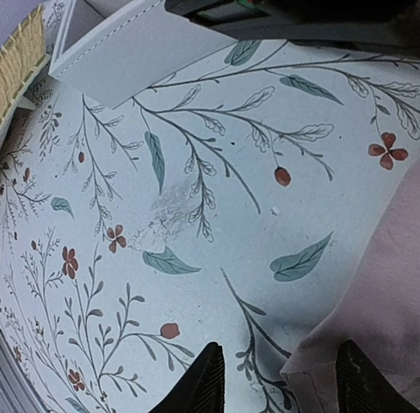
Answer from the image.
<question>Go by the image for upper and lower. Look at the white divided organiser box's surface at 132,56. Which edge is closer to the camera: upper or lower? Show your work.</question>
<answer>Normal (right, down, forward): [0.20, 0.94, -0.27]
Result: The upper edge</answer>
